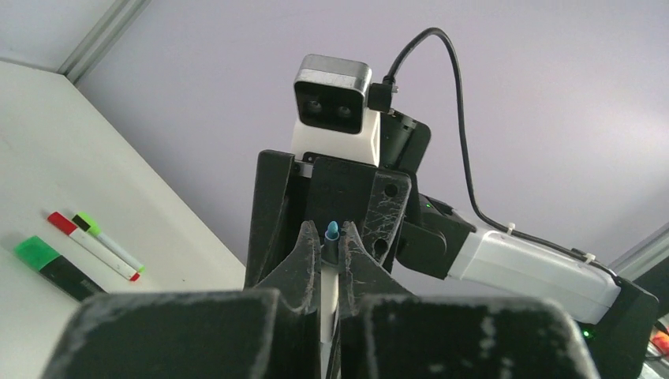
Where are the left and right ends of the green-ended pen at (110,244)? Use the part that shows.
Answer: (76,215) and (143,271)
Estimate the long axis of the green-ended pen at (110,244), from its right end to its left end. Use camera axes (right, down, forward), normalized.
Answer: [-0.67, -0.71, -0.21]
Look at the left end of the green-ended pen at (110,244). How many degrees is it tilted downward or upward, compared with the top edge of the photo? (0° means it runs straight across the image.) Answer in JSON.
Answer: {"direction": "up", "degrees": 40}
